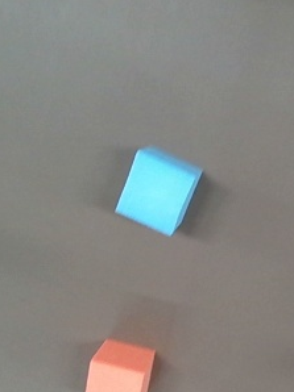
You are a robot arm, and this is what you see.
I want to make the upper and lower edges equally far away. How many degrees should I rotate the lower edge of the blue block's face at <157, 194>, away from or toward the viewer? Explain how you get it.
Normal (right, down, forward): x=-0.21, y=0.13, z=-0.97
Result: turn it 8° toward the viewer
